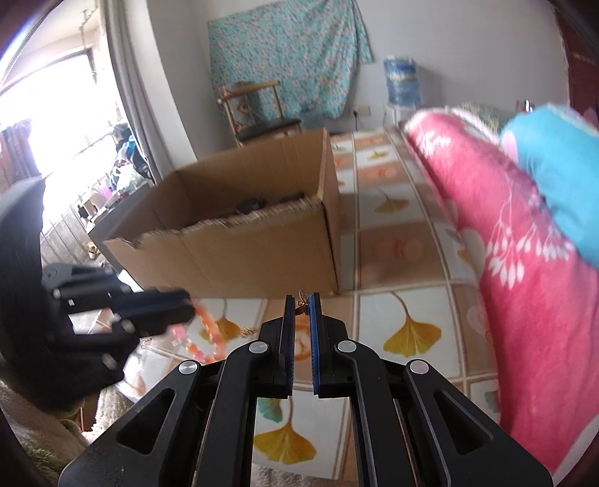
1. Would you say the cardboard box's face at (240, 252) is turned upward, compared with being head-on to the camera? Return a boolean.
False
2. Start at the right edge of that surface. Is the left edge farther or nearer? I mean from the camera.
Farther.
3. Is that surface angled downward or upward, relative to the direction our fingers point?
Downward.
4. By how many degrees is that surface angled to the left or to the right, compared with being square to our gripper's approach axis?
5 degrees to the left.
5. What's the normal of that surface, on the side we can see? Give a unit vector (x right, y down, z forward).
[-0.10, 0.68, -0.72]
